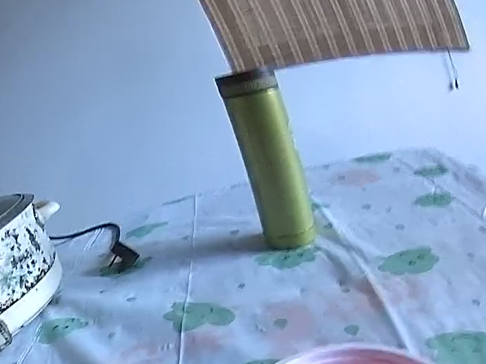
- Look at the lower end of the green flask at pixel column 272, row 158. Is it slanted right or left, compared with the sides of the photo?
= Right.
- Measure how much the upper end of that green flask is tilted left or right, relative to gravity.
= 0°.
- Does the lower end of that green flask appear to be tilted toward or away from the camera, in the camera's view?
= Away.
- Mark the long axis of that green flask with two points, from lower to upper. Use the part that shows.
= column 293, row 248 and column 243, row 71
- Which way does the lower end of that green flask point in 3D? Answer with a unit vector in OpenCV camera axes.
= [0.24, 0.94, 0.25]
